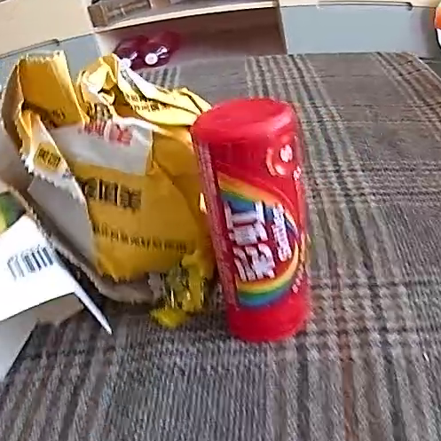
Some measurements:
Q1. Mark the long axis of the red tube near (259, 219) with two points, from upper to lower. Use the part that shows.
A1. (240, 98) and (273, 342)

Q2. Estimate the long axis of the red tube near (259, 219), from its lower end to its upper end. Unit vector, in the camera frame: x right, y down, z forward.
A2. [-0.14, -0.85, -0.51]

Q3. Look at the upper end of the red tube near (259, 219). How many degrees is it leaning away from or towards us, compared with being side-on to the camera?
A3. 33° towards us

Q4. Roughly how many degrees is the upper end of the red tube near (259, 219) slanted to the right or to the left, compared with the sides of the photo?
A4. 8° to the left

